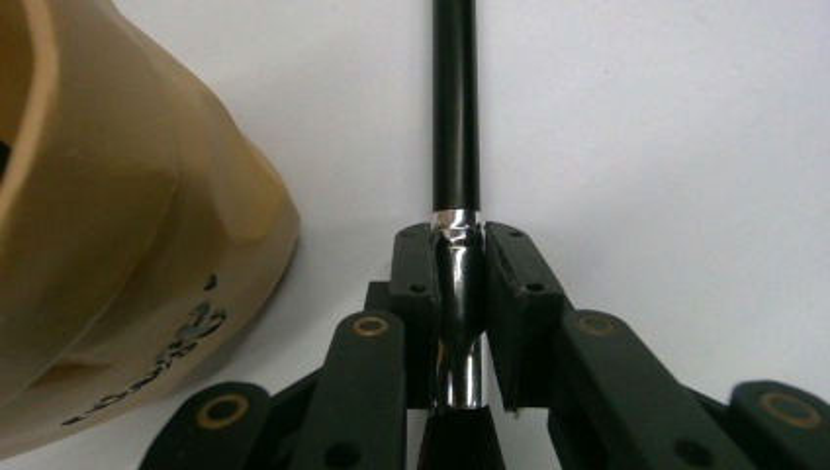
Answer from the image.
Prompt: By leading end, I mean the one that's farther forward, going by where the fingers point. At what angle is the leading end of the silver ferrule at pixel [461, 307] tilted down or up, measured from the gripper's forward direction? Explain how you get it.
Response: Ends: upper [460, 210]; lower [462, 410]
Axis, lower to upper (right, down, forward): [0.00, -1.00, 0.10]
Fingers: [0.00, -0.30, 0.95]
Result: up by 67°

